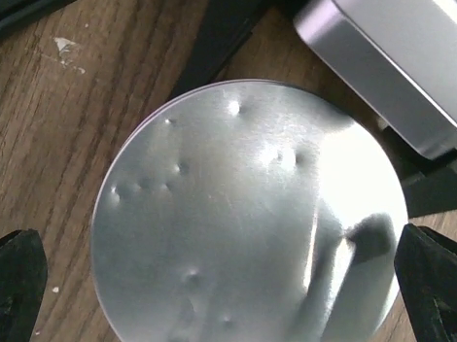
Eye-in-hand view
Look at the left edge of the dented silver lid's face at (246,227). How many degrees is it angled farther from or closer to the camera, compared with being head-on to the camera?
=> closer to the camera by 6 deg
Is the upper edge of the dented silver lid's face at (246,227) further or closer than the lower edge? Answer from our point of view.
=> closer
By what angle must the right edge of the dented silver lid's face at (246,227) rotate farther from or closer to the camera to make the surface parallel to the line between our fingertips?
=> turn it closer to the camera by 2 deg
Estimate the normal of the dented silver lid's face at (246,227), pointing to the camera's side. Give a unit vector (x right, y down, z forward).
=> (0.05, 0.14, -0.99)
